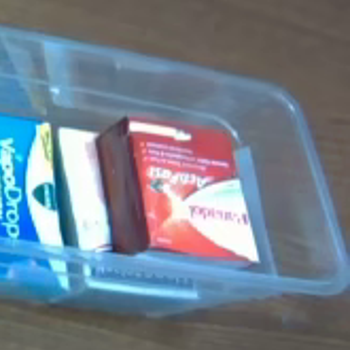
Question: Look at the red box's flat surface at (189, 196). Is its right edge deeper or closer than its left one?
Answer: deeper

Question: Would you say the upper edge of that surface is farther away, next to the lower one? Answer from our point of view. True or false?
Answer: true

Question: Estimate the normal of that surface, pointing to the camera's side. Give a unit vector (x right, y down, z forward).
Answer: (0.68, -0.38, -0.63)

